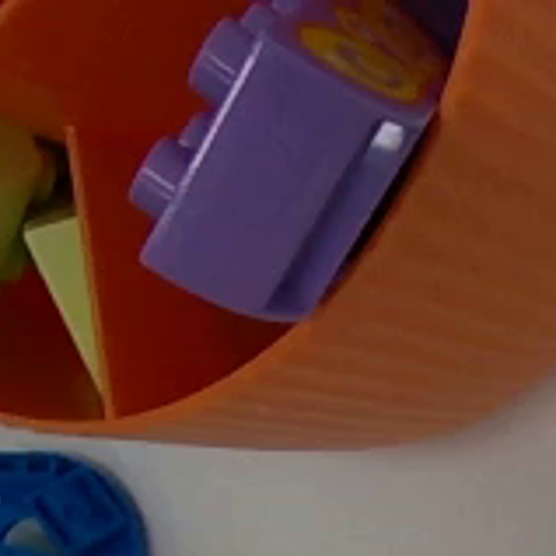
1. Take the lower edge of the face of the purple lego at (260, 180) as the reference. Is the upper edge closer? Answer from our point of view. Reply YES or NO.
YES
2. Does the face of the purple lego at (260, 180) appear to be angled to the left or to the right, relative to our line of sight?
to the right
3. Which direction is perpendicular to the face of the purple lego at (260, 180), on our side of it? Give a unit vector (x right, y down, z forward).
x=0.27, y=0.44, z=-0.86
